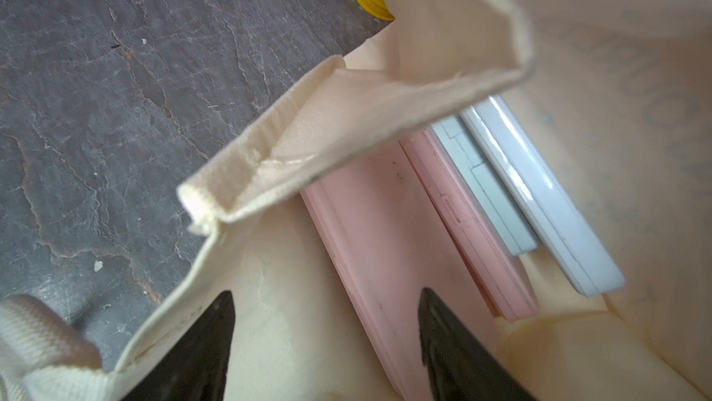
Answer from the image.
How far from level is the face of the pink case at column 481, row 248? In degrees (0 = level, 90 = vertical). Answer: 55°
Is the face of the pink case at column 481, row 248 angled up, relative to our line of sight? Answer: no
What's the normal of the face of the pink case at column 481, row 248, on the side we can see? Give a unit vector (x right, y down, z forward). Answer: [-0.36, 0.29, -0.89]
